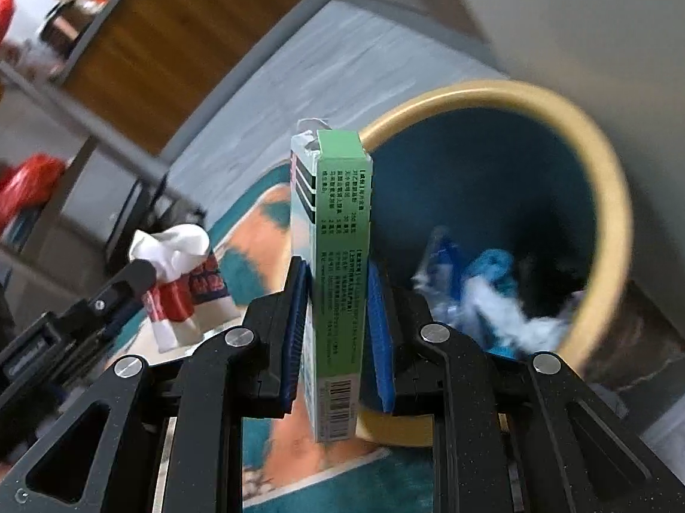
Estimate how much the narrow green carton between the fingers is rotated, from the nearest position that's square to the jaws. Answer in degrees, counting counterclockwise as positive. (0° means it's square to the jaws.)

0

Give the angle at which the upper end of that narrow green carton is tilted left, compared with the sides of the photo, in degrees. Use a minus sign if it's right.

0

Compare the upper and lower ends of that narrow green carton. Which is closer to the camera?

Upper

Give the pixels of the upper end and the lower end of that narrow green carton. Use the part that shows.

column 332, row 121 and column 332, row 442

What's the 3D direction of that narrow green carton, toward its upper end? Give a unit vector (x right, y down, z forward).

(0.01, -0.92, -0.40)

